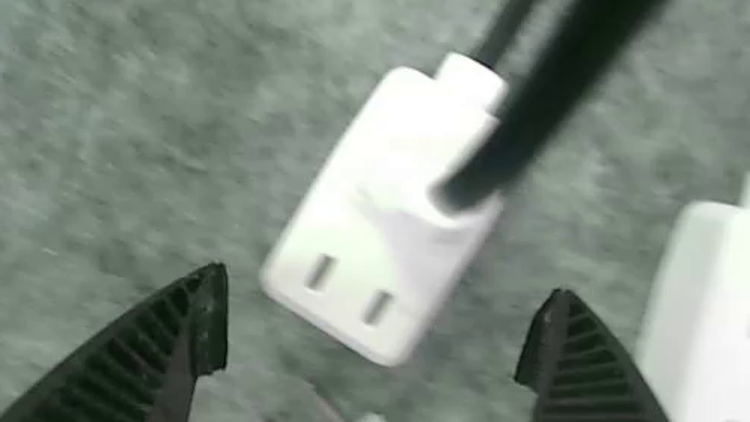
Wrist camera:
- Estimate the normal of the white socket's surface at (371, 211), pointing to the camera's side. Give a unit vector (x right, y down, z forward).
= (0.00, 0.18, -0.98)
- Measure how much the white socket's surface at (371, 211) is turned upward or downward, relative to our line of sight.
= 10° down
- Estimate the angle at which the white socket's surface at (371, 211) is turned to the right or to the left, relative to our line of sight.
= 0°
